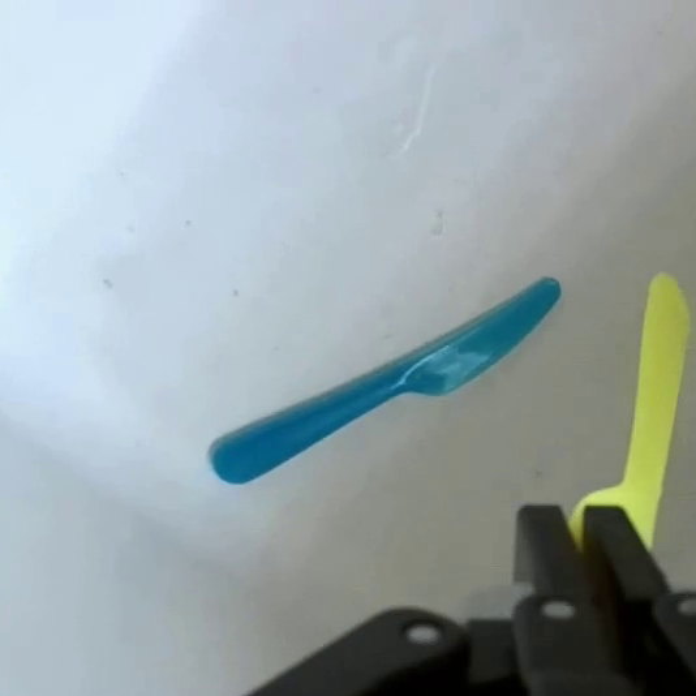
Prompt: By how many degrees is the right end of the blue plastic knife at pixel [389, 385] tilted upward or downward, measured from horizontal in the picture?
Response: 25° up.

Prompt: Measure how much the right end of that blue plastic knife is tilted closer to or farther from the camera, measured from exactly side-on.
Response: 2° closer.

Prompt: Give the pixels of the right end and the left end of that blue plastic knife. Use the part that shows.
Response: [567, 302] and [213, 467]

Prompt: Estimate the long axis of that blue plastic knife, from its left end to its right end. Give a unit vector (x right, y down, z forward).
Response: (0.90, -0.42, -0.05)

